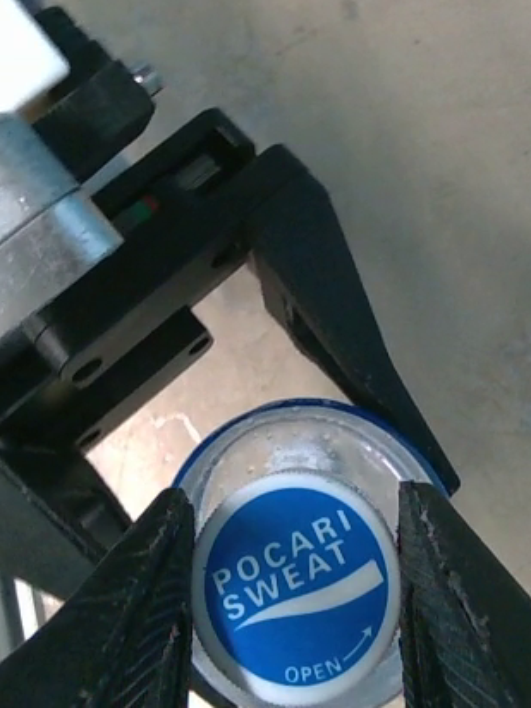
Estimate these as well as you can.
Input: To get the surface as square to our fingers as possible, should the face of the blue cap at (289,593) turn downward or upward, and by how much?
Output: Turn it downward by 43 degrees.
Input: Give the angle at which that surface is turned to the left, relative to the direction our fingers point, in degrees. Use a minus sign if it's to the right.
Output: 1
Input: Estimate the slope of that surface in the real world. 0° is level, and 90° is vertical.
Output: 11 degrees.
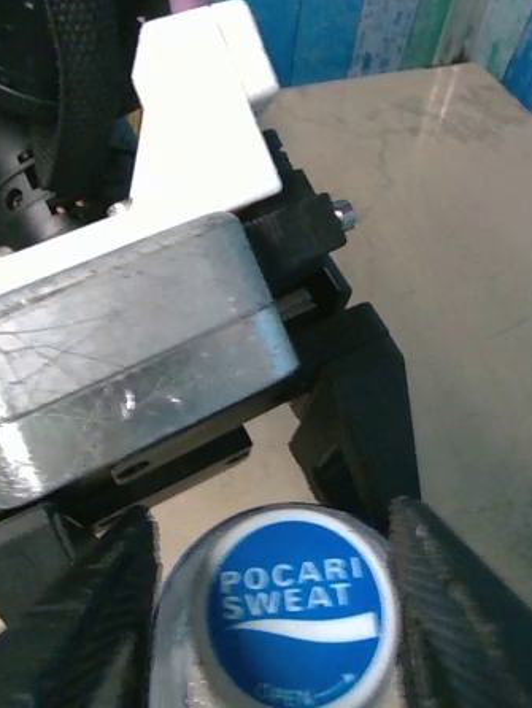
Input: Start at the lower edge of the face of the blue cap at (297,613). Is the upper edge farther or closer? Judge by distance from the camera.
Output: Farther.
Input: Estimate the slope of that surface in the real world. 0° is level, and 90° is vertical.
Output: 8 degrees.
